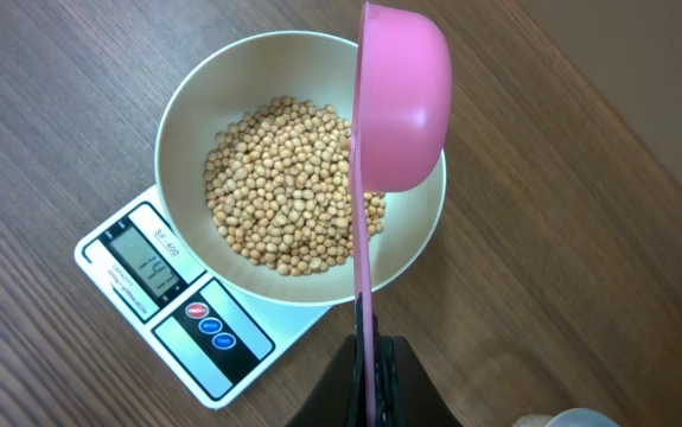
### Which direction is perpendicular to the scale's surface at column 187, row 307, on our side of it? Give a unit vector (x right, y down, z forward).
x=0.06, y=-0.12, z=-0.99

